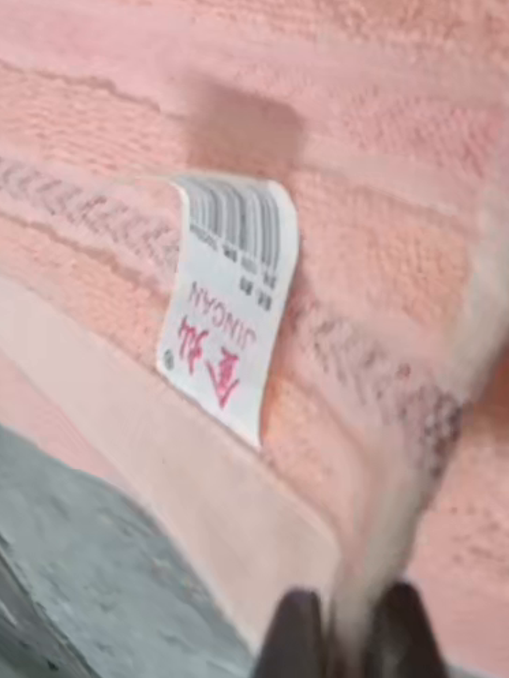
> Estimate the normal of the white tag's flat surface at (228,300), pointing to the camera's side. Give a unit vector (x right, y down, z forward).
[-0.60, 0.43, -0.67]
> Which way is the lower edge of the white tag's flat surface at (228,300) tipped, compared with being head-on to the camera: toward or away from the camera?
Away.
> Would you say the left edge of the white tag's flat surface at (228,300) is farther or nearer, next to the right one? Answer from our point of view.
Farther.
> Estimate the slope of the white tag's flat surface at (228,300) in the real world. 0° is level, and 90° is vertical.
5°.
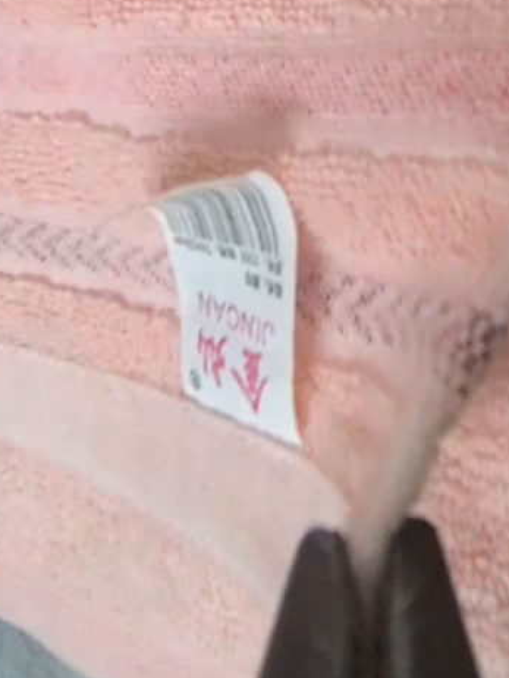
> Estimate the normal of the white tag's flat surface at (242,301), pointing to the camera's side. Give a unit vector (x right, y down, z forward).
[-0.52, 0.46, -0.72]
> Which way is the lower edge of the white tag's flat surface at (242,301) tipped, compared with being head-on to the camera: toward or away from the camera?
Away.
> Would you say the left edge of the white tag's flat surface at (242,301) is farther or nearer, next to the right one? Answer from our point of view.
Farther.
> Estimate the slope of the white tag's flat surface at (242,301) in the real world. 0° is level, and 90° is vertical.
6°.
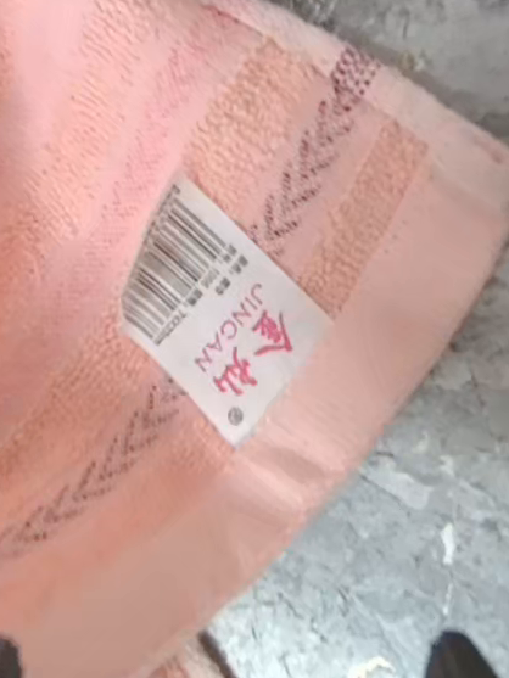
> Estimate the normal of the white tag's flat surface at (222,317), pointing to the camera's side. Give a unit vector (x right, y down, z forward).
[-0.23, 0.20, -0.95]
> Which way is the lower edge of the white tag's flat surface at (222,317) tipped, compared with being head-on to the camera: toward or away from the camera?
Away.
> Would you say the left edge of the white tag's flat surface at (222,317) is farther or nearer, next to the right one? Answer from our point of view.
Farther.
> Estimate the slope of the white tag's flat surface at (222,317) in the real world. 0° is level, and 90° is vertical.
8°.
